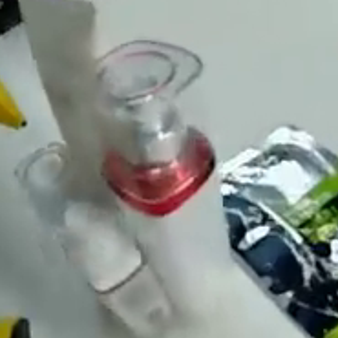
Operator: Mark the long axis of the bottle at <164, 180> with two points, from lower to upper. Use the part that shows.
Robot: <203, 316> and <134, 42>
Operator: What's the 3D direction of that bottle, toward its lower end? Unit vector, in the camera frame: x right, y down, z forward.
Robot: (0.17, 0.76, 0.62)
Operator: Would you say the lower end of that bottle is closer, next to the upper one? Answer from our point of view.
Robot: no
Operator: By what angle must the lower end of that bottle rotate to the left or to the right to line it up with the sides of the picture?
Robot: turn it left by 14°
